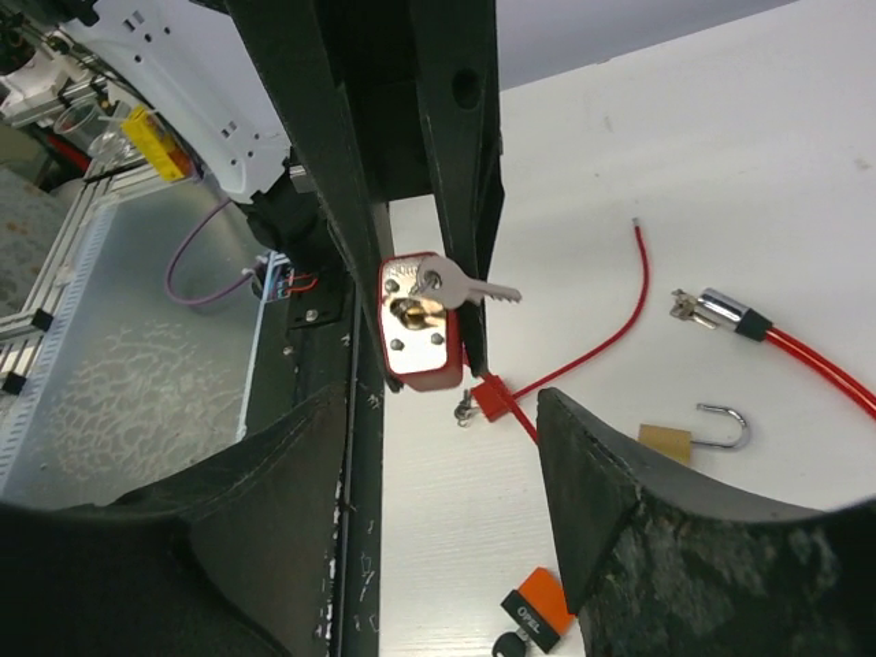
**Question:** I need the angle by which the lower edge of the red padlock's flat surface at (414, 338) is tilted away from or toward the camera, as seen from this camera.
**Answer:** 6° away.

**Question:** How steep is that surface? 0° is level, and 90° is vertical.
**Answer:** 39°.

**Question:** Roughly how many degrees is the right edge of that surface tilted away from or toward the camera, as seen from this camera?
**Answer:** 7° toward.

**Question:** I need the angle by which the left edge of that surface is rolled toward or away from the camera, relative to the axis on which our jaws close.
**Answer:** 4° away.

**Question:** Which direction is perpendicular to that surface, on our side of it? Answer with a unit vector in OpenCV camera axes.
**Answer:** [-0.08, 0.08, -0.99]

